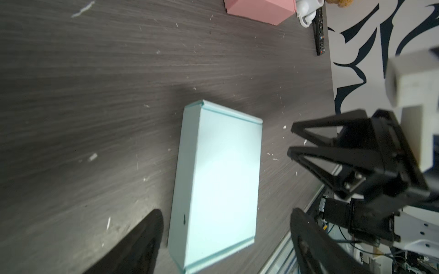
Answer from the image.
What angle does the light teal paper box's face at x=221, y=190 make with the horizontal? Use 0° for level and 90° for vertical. 1 deg
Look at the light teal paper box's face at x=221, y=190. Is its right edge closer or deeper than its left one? Deeper
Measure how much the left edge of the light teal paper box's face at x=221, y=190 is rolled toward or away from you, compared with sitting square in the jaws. Toward by 39 deg
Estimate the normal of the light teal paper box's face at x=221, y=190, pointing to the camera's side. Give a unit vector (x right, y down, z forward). (0.60, 0.00, -0.80)
